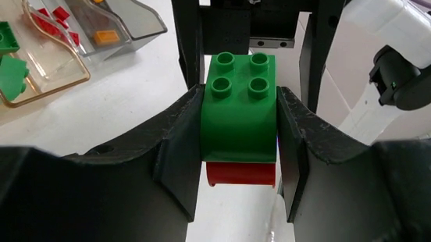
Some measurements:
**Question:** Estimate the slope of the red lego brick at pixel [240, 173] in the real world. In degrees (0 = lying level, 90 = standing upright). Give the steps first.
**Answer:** Ends: left [205, 172]; right [275, 175]
Axis, right to left (right, down, forward): x=-0.98, y=-0.04, z=0.21
Up: x=0.75, y=-0.38, z=-0.54
Result: 56°

